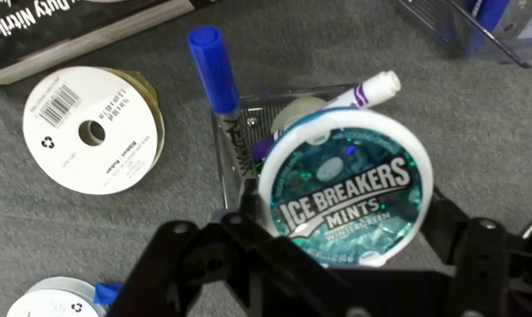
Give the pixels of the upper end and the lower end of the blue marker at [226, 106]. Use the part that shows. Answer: [201, 26] and [248, 178]
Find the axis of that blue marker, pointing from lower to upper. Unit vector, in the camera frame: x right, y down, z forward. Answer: [-0.09, -0.52, -0.85]
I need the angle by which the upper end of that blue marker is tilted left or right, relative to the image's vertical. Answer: left by 17 degrees
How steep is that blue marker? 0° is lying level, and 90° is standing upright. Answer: 44 degrees
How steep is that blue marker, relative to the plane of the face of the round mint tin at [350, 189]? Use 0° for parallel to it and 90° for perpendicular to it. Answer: 38 degrees
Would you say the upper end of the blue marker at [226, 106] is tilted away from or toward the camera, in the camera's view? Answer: toward
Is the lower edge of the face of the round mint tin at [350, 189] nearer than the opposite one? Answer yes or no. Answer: no
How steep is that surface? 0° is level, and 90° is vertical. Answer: 9 degrees
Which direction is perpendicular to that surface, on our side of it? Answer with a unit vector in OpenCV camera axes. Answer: [-0.07, 0.36, -0.93]
